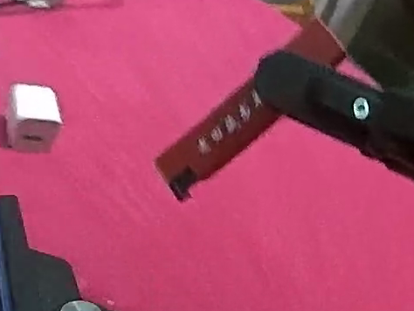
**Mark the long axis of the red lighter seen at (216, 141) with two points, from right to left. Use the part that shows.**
(265, 97) and (165, 183)

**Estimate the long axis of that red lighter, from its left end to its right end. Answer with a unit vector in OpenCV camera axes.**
x=0.77, y=-0.62, z=-0.16

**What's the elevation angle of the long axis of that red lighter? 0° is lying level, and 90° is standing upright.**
60 degrees.

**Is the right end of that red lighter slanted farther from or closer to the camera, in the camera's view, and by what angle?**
8 degrees closer.

